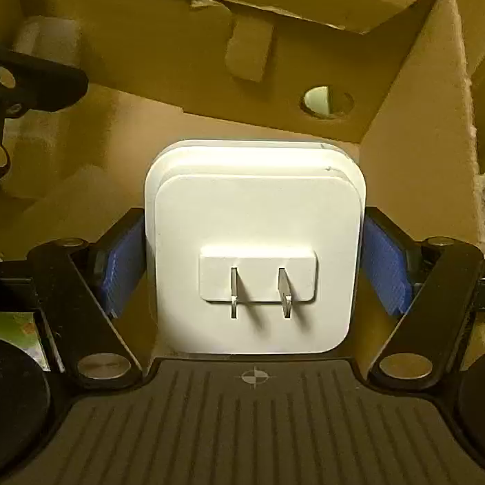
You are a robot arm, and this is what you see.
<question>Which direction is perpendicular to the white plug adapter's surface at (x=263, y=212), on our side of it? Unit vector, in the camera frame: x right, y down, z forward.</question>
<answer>[0.03, 0.37, -0.93]</answer>
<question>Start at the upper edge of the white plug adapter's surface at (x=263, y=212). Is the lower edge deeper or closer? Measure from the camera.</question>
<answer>Deeper.</answer>
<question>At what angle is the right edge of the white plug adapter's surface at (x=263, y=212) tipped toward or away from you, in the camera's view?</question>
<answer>4 deg away.</answer>
